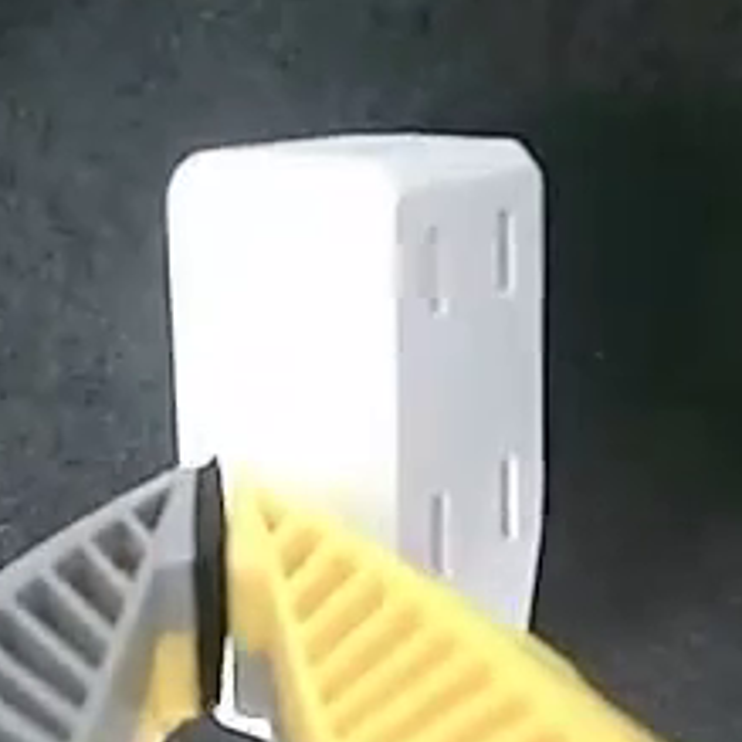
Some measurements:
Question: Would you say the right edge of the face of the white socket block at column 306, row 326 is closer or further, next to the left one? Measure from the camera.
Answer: closer

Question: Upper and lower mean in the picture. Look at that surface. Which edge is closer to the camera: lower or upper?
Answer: upper

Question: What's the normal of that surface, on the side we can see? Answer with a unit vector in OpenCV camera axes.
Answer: [-0.55, 0.23, -0.80]

